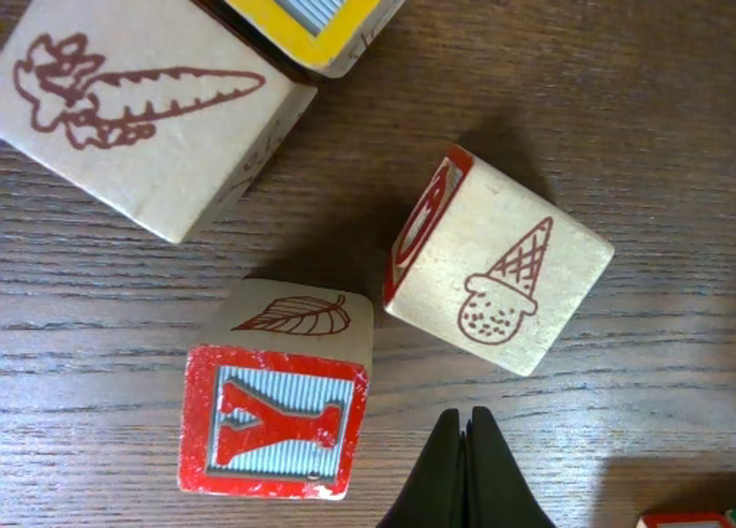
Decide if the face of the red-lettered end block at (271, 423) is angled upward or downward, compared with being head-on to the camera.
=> Downward.
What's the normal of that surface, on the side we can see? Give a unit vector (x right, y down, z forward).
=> x=-0.03, y=0.30, z=-0.95
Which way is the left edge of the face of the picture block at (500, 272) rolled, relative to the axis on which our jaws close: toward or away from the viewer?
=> Toward the viewer.
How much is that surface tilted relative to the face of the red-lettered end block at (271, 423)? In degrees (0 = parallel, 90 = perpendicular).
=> 2 degrees.
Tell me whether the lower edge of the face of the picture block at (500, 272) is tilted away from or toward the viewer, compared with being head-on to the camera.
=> Away from the viewer.
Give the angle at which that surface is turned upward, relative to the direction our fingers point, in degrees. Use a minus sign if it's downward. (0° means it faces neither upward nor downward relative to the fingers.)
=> 7
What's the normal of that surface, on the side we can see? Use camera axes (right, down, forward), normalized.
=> x=-0.04, y=0.32, z=-0.95
